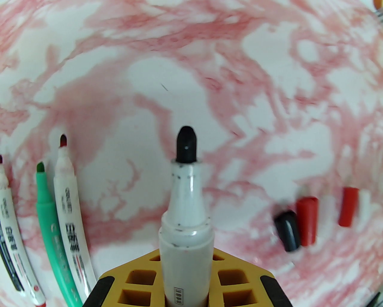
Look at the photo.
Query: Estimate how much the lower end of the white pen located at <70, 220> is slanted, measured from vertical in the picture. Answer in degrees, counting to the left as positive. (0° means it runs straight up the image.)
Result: -10
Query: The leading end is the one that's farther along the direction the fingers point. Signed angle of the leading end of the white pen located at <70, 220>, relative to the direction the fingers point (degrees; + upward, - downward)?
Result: 59
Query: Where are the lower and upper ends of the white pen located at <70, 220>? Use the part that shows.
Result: <93, 301> and <63, 134>
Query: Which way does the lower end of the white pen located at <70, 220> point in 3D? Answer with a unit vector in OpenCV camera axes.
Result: [0.10, 0.99, -0.07]
